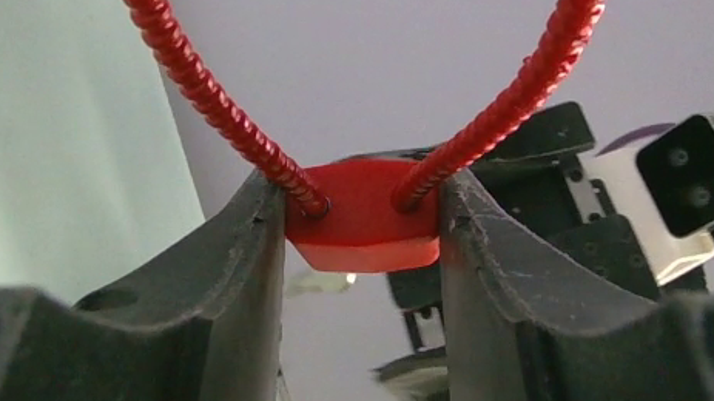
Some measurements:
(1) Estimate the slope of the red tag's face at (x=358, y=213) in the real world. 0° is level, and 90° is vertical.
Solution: 78 degrees
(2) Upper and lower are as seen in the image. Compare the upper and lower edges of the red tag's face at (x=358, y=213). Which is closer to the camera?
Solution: lower
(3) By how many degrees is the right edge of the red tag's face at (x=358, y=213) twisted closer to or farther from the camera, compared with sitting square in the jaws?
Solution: closer by 7 degrees
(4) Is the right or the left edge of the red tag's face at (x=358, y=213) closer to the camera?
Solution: right
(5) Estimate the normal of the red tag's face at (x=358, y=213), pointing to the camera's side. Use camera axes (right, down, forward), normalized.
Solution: [-0.16, -0.37, -0.92]
